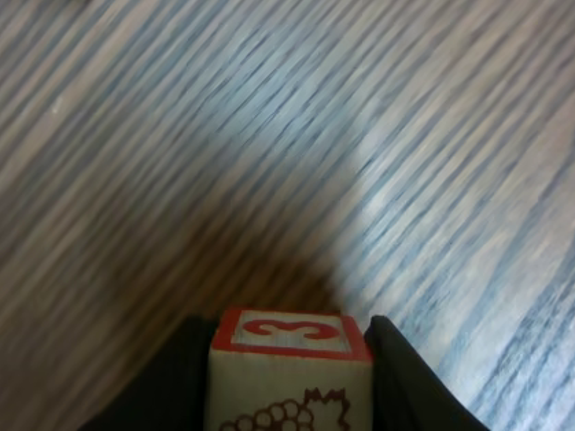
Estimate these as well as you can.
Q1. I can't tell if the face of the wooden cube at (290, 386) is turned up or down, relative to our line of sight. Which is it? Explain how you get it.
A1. Normal (right, down, forward): x=-0.02, y=0.09, z=-1.00
Result: down

